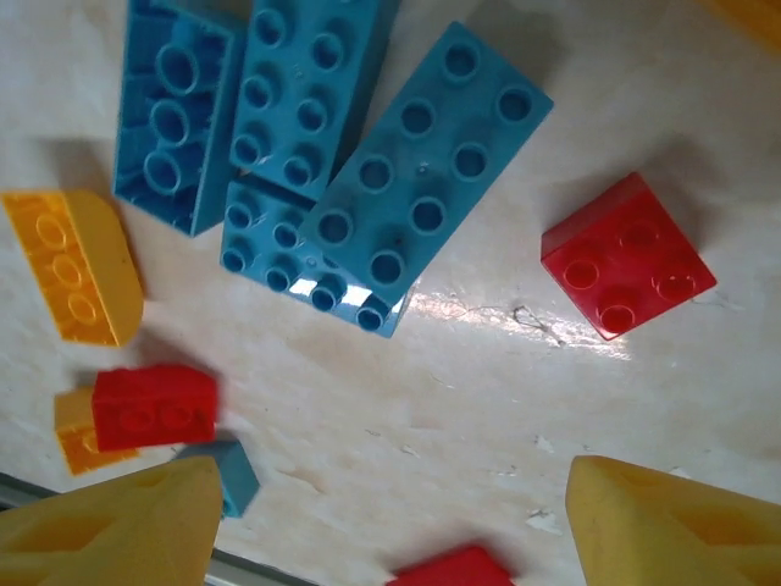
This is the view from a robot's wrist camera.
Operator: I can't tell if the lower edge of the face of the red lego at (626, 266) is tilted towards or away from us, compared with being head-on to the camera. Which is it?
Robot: Away from us
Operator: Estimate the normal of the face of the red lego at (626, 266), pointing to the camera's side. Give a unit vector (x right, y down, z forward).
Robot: [-0.26, 0.34, -0.91]
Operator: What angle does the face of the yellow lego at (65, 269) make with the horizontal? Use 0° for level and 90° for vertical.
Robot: 5°
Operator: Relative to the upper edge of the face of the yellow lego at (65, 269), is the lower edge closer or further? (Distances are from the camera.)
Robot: Further
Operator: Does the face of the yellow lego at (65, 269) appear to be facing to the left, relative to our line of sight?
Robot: Yes
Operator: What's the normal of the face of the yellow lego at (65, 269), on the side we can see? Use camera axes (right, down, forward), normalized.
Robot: [-0.20, 0.44, -0.88]
